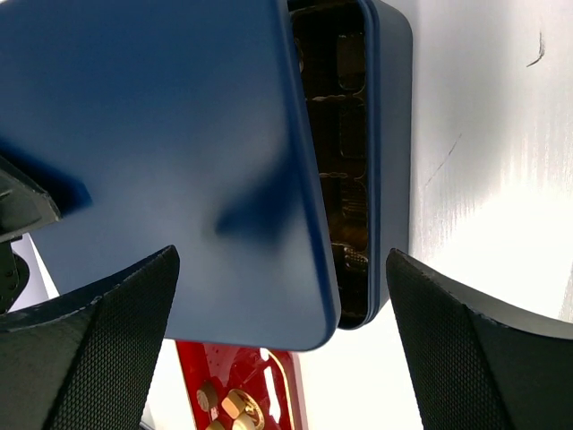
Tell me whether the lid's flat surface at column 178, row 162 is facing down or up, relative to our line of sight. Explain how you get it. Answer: Normal (right, down, forward): x=-0.36, y=0.38, z=-0.85
Result: down
